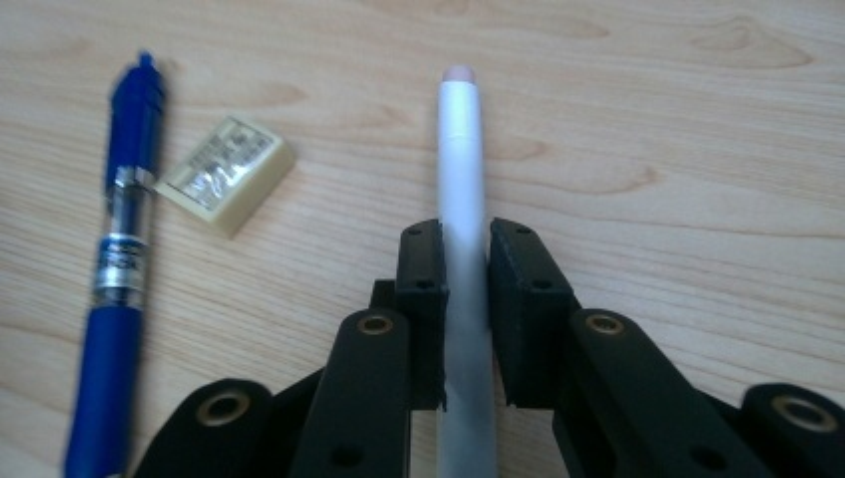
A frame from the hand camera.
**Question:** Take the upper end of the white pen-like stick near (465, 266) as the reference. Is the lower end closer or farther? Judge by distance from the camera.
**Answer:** Closer.

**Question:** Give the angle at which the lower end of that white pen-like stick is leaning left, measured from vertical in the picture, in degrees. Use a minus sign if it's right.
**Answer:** -2

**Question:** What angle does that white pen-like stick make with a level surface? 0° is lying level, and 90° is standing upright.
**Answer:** 0°.

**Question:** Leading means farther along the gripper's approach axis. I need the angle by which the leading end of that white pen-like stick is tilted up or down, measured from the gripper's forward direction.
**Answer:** 48° up.

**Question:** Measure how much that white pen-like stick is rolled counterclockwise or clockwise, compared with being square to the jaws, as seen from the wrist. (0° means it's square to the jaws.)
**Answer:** 0°.

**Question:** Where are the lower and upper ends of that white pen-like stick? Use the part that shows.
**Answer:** (472, 477) and (457, 66)

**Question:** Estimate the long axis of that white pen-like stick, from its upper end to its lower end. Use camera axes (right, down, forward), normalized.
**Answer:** [-0.01, 0.91, -0.42]

